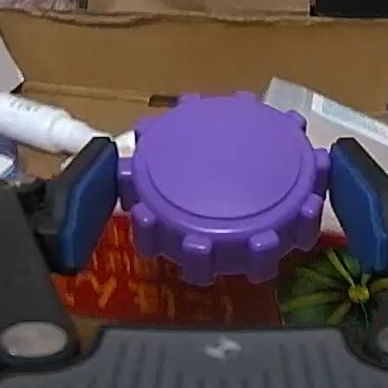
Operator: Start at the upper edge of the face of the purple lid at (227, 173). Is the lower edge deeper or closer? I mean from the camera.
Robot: Closer
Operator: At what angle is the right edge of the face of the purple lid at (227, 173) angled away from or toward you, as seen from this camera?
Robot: Toward by 2°
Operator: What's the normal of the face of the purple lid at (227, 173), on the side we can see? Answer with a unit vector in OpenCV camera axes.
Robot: (-0.07, -0.56, -0.82)
